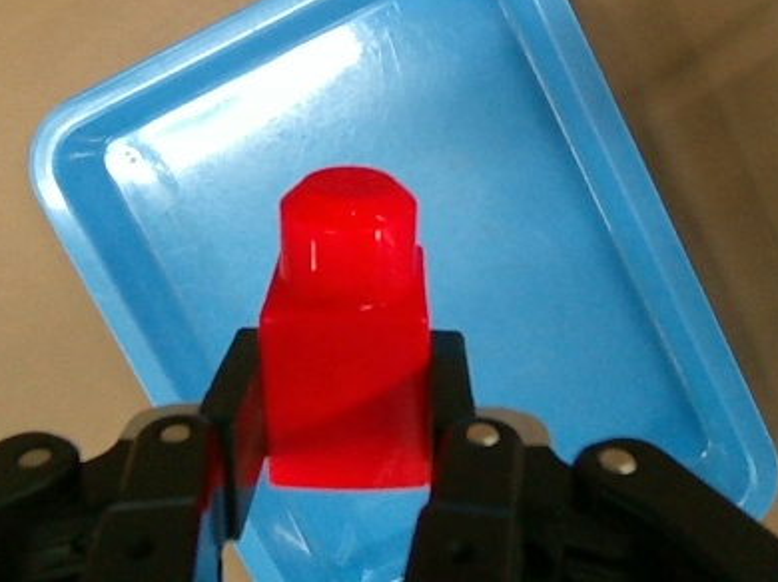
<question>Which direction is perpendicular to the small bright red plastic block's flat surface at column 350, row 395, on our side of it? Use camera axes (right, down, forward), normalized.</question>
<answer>x=-0.03, y=0.42, z=-0.91</answer>
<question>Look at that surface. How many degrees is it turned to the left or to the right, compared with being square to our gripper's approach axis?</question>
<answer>1 deg to the left</answer>
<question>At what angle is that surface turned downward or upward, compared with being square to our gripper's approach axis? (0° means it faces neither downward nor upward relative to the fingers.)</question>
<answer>7 deg downward</answer>
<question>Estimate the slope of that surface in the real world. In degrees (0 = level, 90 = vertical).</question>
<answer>3 deg</answer>
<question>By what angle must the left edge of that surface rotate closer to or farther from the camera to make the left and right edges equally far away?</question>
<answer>Turn it 5 deg closer to the camera</answer>
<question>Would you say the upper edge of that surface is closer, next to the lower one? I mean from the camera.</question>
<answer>Yes</answer>
